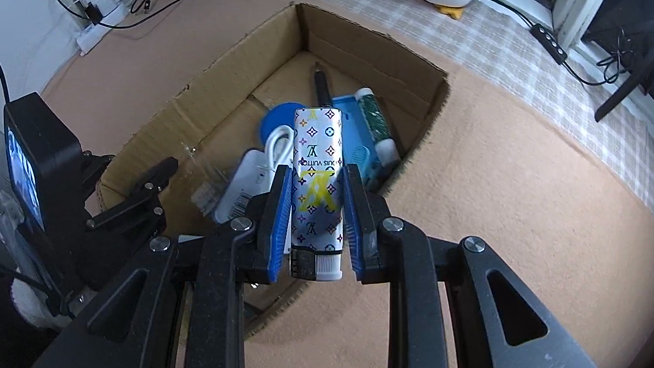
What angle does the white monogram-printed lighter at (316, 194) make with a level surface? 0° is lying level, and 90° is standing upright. 13°
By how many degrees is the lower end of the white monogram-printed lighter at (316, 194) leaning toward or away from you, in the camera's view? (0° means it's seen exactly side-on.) 1° toward me
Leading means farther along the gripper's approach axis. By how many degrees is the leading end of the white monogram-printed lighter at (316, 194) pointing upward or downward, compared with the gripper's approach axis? 55° upward
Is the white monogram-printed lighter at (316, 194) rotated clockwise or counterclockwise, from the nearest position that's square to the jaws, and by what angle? 2° clockwise
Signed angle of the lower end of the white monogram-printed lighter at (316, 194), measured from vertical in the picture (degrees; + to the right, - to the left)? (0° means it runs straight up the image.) -1
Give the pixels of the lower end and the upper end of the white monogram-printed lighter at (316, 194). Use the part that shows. (314, 280) and (318, 107)
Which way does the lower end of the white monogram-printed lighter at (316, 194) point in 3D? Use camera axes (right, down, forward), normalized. x=-0.02, y=1.00, z=-0.05
